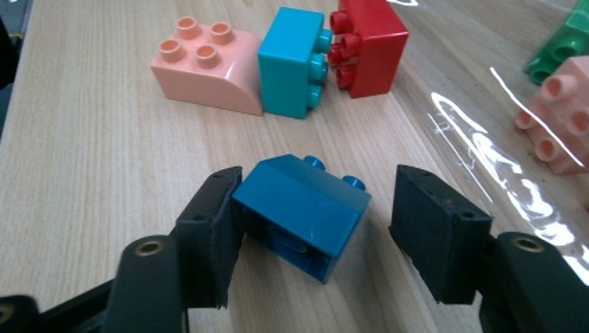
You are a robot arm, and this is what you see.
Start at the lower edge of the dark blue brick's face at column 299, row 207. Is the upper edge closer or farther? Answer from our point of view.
Farther
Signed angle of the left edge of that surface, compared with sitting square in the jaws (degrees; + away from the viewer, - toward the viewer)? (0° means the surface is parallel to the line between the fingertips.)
6
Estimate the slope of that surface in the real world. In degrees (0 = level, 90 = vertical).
5°
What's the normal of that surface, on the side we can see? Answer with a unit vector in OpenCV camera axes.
(-0.10, -0.53, -0.84)
